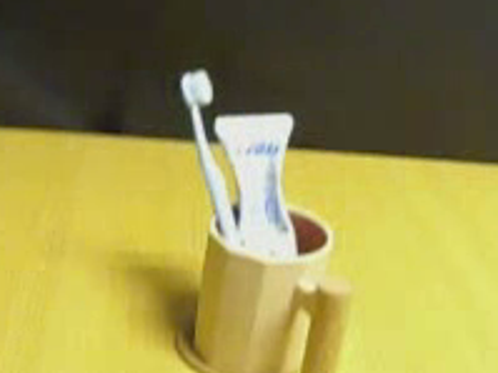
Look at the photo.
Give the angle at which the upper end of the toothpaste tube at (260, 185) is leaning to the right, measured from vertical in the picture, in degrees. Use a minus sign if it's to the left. -5
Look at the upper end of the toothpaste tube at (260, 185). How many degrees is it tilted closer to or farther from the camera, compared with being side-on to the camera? 4° farther from the camera.
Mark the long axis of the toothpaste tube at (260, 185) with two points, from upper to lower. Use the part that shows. (253, 113) and (267, 257)
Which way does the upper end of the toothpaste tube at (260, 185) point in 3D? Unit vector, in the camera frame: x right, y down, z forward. x=-0.08, y=-0.99, z=0.07
